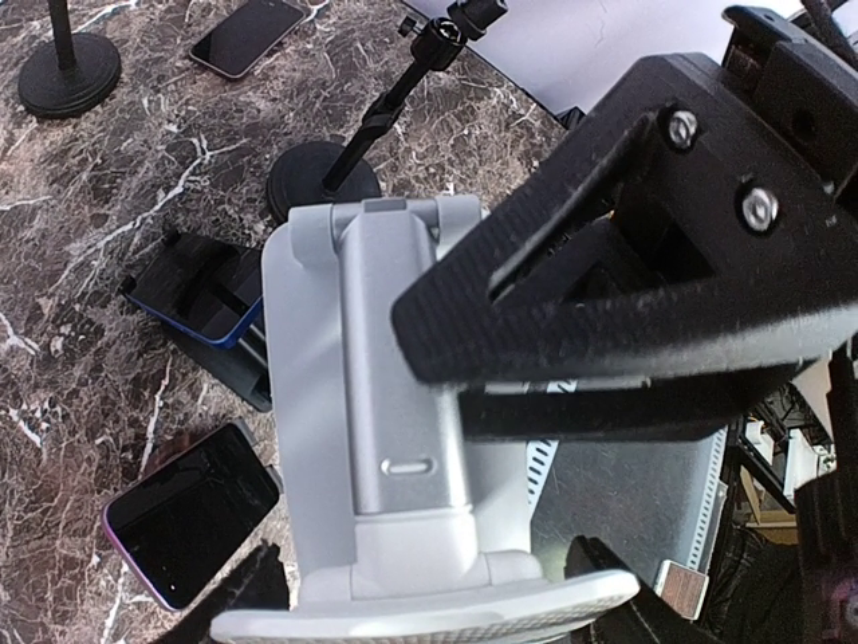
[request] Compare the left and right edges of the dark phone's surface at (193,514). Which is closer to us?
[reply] Left.
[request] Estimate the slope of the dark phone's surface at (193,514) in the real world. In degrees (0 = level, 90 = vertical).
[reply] 47°.
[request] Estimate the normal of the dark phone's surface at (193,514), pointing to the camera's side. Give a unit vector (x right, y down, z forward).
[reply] x=0.83, y=-0.52, z=-0.19
